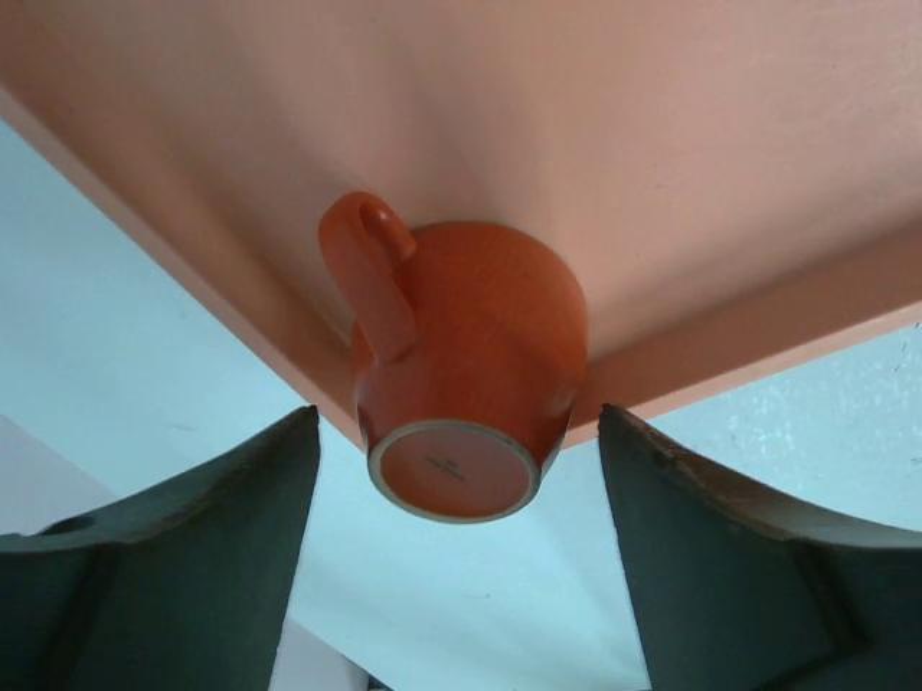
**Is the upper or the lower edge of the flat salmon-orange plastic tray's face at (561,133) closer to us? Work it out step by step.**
Normal (right, down, forward): (-0.10, 0.62, -0.77)
Result: The upper edge.

